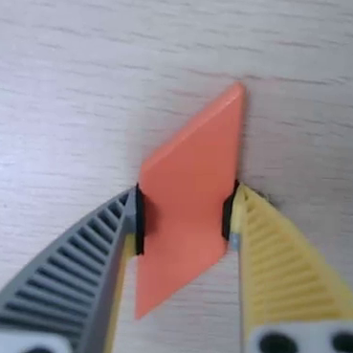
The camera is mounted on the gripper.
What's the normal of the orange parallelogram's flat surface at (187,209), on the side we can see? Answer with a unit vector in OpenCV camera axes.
[-0.07, 0.48, -0.87]
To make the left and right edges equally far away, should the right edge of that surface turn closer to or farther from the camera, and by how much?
Turn it 3° farther from the camera.
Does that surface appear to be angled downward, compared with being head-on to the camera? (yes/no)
Yes.
